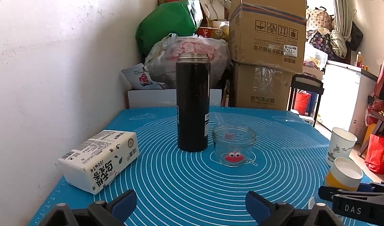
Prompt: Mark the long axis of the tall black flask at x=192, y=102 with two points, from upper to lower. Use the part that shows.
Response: x=192, y=53 and x=191, y=151

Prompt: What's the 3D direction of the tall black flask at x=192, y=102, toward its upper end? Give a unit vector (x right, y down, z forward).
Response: (0.01, -0.96, -0.28)

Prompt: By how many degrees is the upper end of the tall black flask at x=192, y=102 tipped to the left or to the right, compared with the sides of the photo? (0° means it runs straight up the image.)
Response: 0 deg

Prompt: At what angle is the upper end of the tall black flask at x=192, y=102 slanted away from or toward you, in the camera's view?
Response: 14 deg toward

